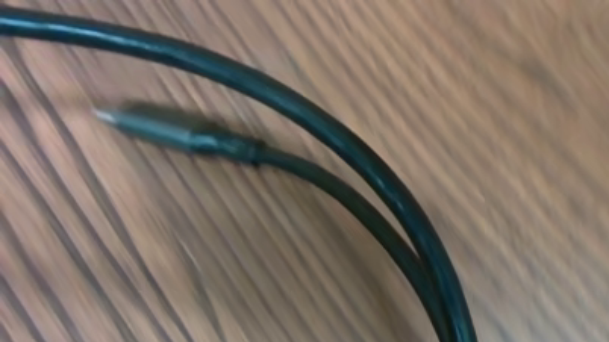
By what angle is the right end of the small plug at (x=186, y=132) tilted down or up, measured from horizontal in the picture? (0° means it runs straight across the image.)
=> down by 14°
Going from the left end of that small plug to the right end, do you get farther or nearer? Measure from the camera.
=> nearer
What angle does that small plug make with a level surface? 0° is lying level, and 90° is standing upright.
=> 7°
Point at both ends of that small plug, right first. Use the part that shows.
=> (x=263, y=151) and (x=96, y=108)
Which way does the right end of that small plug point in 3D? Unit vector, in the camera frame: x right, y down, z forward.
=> [0.90, 0.21, -0.38]
